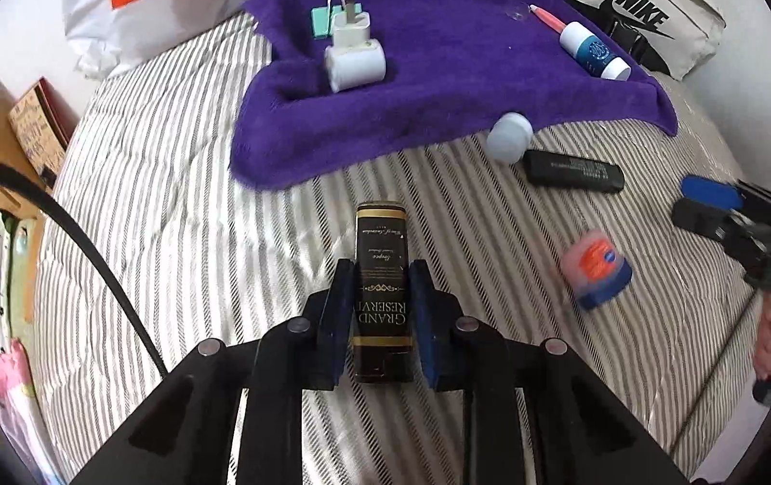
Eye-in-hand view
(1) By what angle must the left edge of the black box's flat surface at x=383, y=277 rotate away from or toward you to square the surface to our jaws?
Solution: Turn it 1° toward me
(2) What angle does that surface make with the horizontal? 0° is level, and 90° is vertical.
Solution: 2°
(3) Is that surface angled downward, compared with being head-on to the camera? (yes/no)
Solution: No
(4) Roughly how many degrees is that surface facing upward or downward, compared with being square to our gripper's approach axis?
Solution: 46° up
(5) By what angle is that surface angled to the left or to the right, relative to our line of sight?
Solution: 1° right
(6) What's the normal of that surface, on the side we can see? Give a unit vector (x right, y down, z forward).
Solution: x=0.02, y=-0.35, z=-0.94
